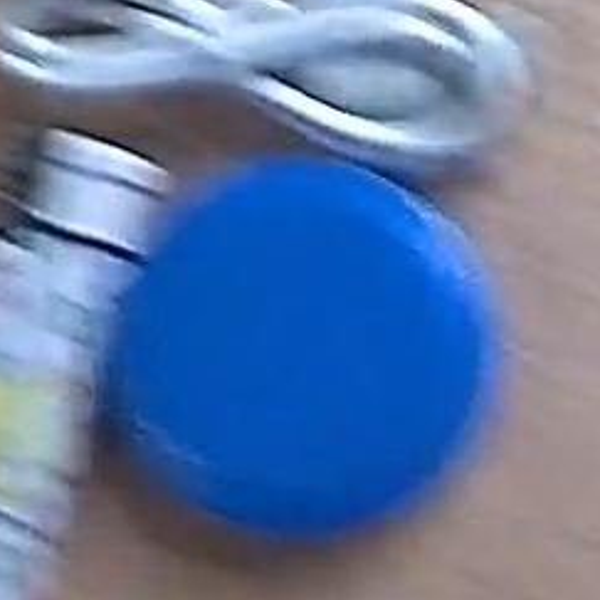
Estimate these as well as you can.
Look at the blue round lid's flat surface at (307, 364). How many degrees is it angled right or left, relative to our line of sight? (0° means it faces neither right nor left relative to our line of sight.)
13 degrees left
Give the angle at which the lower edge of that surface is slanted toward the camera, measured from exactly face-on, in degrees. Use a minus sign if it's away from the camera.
4
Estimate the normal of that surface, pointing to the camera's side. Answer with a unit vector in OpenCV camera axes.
x=-0.22, y=-0.11, z=-0.97
